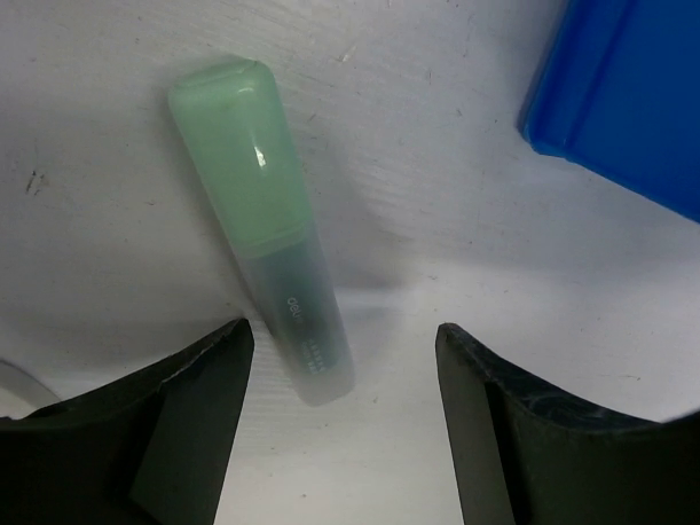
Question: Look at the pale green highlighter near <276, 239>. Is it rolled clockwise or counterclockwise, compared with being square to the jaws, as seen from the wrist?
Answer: Counterclockwise

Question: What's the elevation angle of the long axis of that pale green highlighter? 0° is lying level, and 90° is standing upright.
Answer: 5°

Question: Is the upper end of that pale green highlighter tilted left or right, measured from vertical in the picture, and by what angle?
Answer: Left by 20°

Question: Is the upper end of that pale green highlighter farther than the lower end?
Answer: No

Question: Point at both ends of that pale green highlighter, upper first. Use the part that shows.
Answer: <210, 62> and <335, 398>

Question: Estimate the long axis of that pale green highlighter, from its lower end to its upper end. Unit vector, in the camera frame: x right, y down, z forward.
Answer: x=-0.18, y=-0.74, z=-0.65

